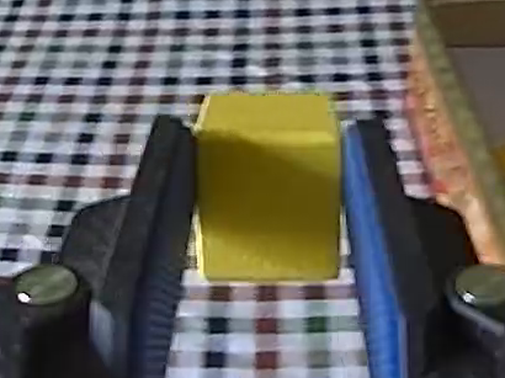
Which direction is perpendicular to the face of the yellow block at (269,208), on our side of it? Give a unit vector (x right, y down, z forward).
x=-0.07, y=0.47, z=-0.88
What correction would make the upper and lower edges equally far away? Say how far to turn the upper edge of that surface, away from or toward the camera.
turn it 30° away from the camera
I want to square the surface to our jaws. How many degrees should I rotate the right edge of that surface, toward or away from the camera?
turn it 4° away from the camera
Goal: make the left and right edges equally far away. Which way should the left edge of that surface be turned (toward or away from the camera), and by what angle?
turn it 3° toward the camera
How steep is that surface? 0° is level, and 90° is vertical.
73°
